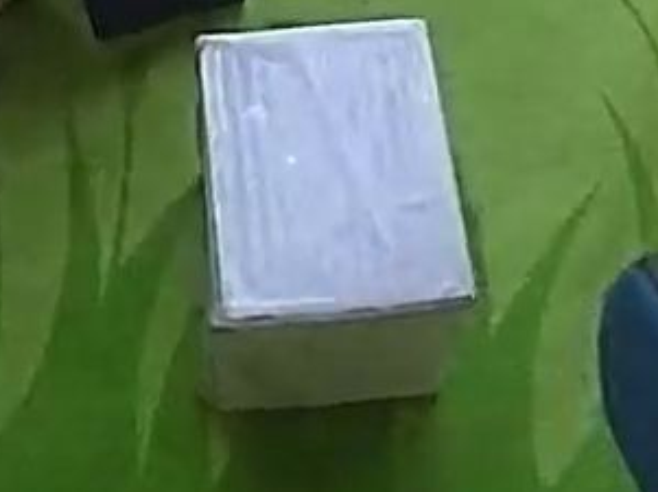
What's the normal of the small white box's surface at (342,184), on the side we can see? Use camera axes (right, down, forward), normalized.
[0.05, -0.38, -0.92]
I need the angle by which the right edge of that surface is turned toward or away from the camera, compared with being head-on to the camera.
Away by 4°
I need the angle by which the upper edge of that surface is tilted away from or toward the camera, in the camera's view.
Away by 25°
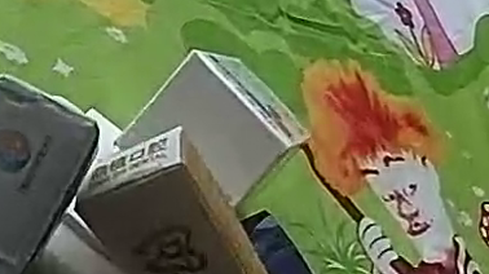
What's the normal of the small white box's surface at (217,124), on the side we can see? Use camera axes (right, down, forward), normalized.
[-0.15, -0.01, -0.99]
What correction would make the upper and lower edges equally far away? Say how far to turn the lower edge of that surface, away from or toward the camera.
Turn it away from the camera by 1°
